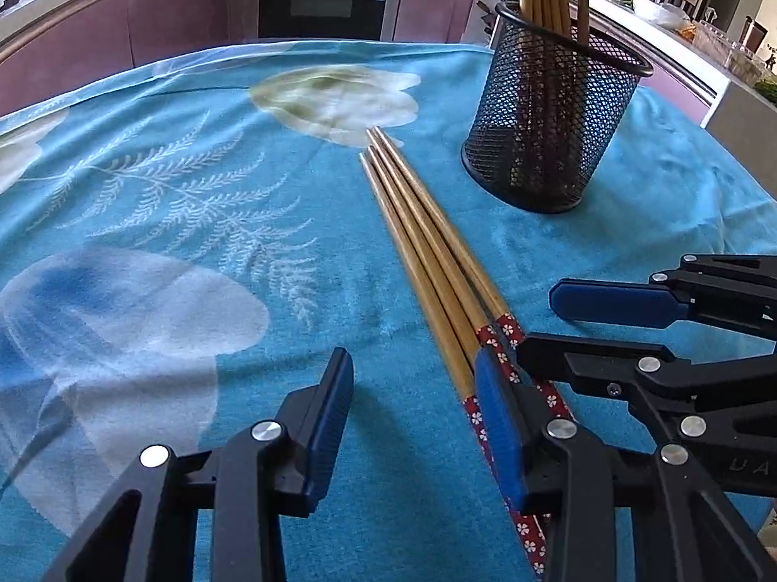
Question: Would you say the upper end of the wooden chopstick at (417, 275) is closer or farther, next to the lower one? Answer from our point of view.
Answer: Farther

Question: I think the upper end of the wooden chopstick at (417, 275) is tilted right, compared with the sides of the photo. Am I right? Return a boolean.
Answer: False

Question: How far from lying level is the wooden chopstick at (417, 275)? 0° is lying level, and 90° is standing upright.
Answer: 2°

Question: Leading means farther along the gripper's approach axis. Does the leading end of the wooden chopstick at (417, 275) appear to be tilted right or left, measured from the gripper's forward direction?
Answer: Left

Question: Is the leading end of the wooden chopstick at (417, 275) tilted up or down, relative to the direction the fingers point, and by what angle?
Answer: Up by 35°

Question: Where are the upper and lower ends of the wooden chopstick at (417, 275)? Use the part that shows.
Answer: (362, 154) and (472, 396)

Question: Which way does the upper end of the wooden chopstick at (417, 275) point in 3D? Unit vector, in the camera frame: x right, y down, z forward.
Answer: [-0.30, -0.78, 0.55]

